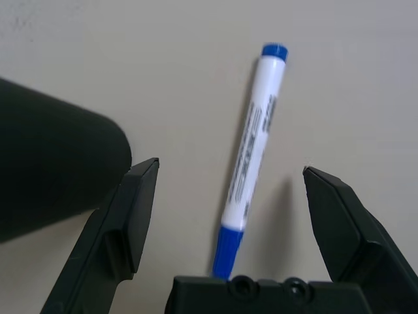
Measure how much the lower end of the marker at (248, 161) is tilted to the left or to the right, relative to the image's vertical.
to the left by 13 degrees
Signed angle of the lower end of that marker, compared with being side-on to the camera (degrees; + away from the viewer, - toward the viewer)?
3
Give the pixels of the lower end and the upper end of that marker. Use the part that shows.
(221, 277) and (275, 43)
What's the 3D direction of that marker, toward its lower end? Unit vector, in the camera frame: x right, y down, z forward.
x=-0.22, y=0.97, z=0.06
